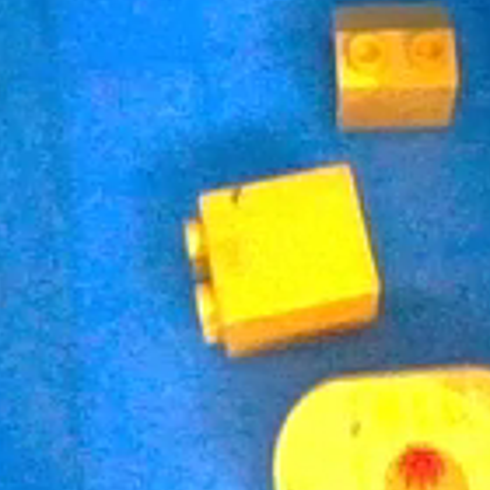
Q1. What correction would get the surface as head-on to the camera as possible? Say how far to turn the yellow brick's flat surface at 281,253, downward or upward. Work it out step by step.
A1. Normal (right, down, forward): (-0.06, -0.29, -0.96)
Result: Turn it downward by 17°

